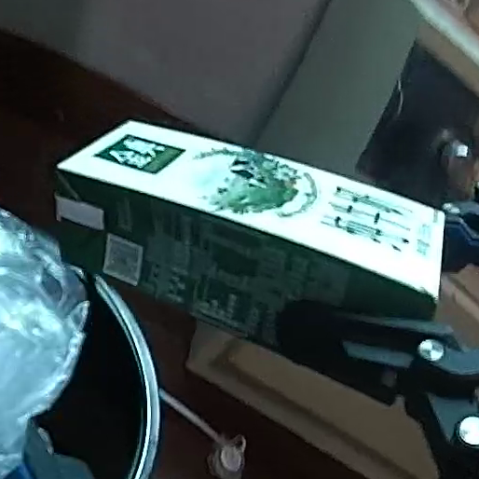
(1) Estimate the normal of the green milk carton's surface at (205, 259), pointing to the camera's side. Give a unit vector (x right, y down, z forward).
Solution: [-0.38, 0.46, -0.81]
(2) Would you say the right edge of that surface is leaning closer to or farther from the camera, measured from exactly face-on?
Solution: closer
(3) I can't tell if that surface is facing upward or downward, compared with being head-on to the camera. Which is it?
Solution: down
